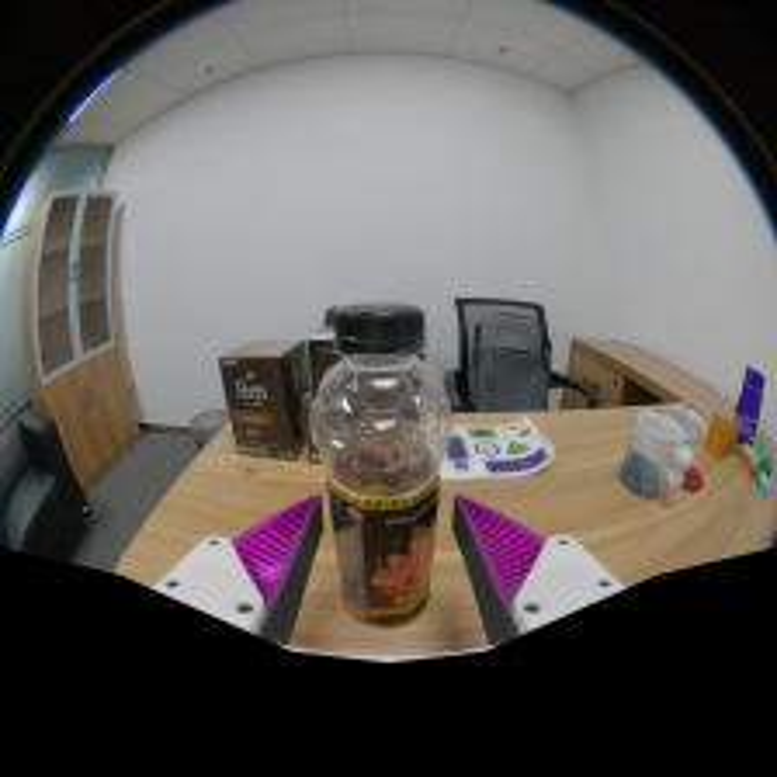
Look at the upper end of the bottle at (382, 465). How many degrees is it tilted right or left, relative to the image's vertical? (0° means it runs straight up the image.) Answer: 1 degree left
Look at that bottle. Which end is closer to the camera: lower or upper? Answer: upper
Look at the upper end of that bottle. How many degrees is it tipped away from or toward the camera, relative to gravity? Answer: 9 degrees away
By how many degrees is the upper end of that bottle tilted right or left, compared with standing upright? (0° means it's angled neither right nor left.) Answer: 0 degrees
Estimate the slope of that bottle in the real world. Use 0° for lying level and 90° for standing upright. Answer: 81 degrees
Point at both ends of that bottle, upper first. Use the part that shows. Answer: (381, 303) and (385, 623)
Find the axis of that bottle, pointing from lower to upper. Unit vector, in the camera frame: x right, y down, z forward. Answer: (0.00, -0.97, -0.23)
